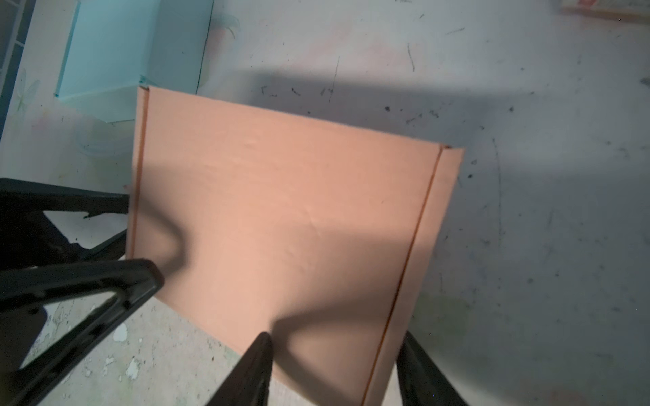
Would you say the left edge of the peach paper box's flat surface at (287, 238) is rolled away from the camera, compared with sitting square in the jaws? Yes.
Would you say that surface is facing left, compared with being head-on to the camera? Yes.
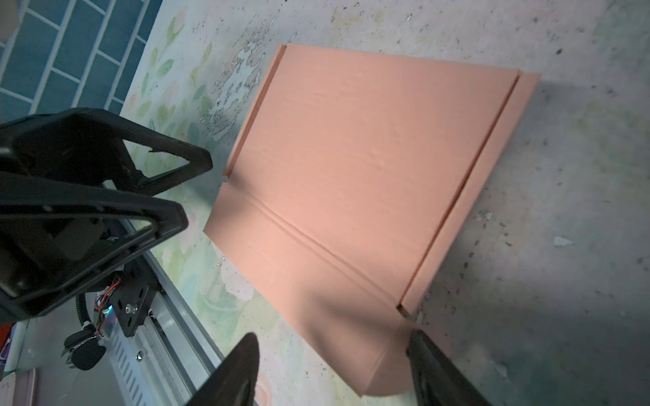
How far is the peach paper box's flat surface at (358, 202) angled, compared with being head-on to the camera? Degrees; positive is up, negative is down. 14
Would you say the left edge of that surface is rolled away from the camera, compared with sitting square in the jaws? Yes.
